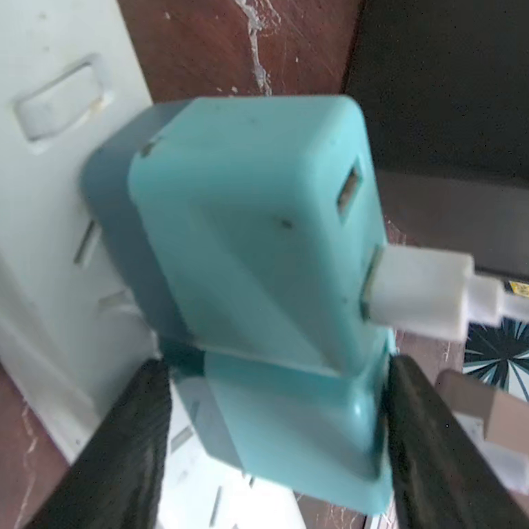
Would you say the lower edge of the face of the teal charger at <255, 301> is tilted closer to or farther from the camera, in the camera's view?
Farther.
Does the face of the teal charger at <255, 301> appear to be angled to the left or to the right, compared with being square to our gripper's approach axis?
Left.
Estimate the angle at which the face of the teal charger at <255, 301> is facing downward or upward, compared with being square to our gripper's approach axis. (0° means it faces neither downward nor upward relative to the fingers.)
Down by 3 degrees.
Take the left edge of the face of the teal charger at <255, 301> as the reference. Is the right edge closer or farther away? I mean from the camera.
Closer.
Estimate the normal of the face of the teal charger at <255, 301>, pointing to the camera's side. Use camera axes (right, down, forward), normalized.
[-0.39, 0.67, -0.63]
